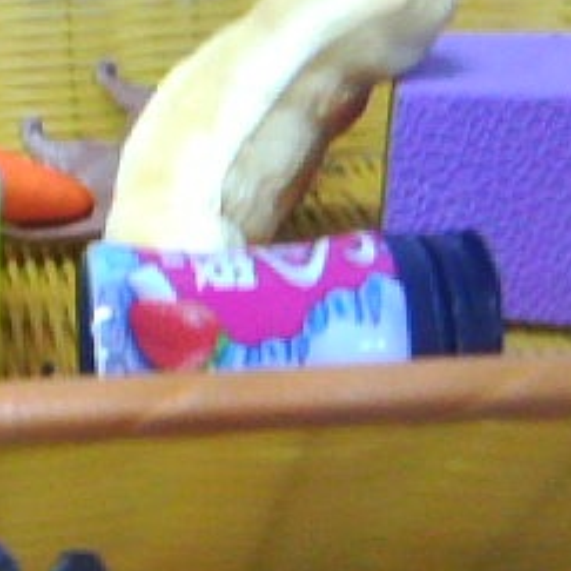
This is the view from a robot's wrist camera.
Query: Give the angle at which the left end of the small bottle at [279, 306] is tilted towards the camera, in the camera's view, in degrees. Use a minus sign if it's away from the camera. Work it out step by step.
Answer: Ends: left [78, 323]; right [499, 288]
Axis, right to left (right, down, forward): (-0.98, 0.08, -0.20)
Result: 11
